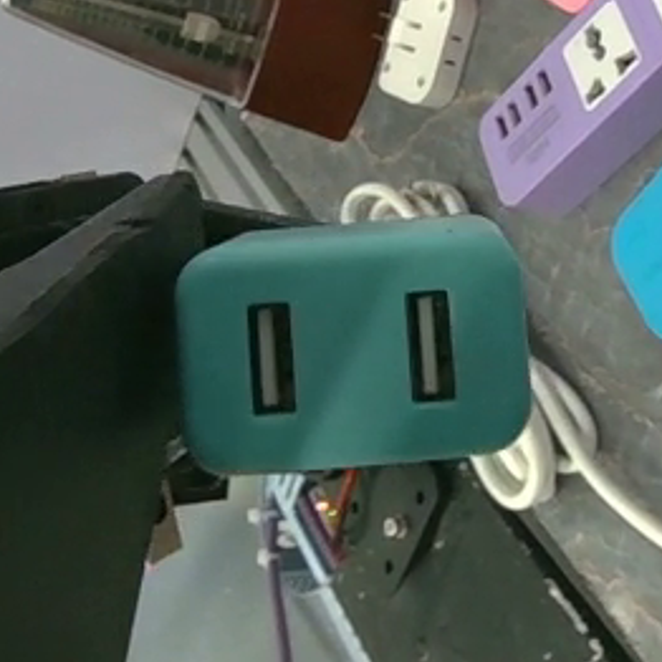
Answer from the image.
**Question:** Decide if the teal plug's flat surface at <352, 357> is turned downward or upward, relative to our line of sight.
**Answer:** down

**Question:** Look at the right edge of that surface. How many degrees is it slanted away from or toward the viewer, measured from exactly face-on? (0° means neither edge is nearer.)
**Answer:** toward by 4 degrees

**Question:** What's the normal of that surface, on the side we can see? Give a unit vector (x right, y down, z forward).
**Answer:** [-0.08, 0.22, -0.97]

